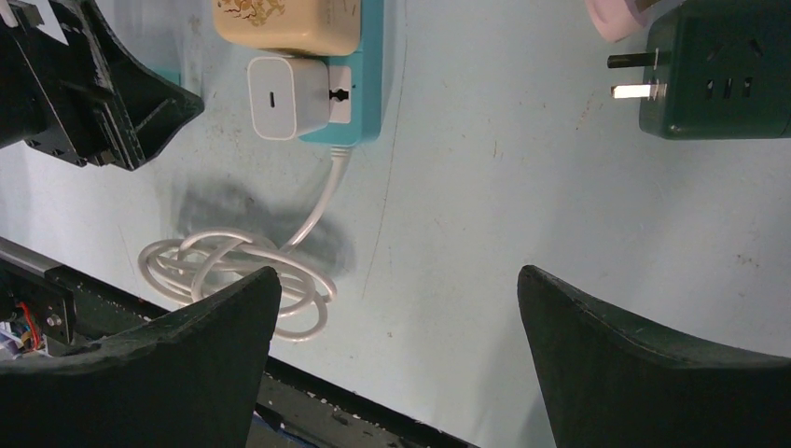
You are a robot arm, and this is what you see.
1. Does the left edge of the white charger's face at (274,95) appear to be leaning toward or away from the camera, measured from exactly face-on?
away from the camera
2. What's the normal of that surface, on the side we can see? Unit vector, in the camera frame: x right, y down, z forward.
(-0.31, 0.33, -0.89)
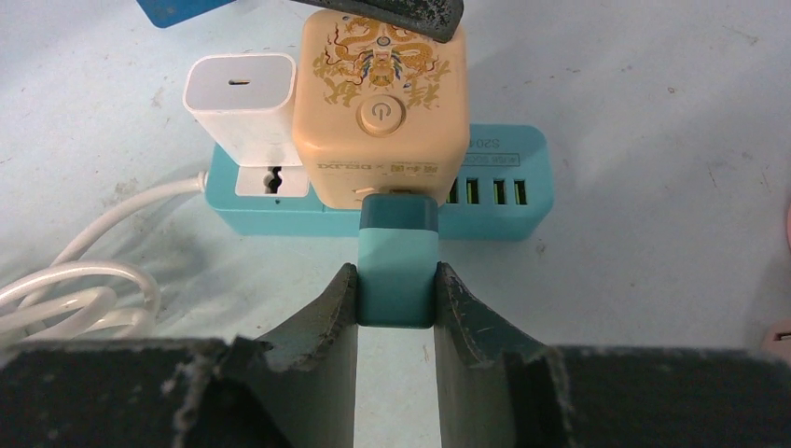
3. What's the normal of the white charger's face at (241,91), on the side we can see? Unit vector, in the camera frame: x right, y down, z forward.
(-0.05, -0.32, -0.95)
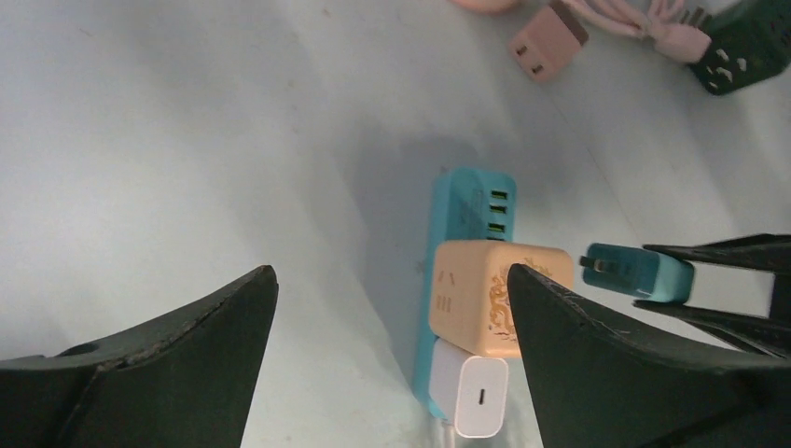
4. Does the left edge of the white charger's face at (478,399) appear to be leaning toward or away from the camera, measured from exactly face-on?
toward the camera
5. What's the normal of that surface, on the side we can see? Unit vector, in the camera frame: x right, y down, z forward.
(0.25, -0.01, -0.97)
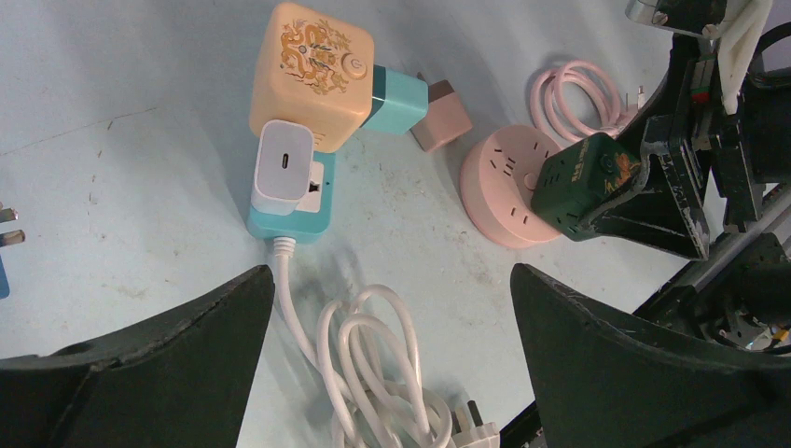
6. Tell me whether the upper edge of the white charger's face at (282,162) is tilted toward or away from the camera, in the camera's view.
away from the camera
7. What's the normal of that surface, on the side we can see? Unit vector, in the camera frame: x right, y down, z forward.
(0.25, -0.14, -0.96)
